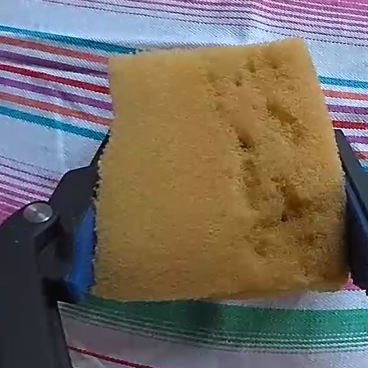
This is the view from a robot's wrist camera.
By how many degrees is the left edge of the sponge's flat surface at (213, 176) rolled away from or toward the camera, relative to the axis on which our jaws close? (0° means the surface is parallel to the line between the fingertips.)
3° toward
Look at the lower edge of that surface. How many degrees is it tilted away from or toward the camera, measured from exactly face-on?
13° toward
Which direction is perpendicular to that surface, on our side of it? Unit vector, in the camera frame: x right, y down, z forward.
x=-0.03, y=-0.20, z=-0.98
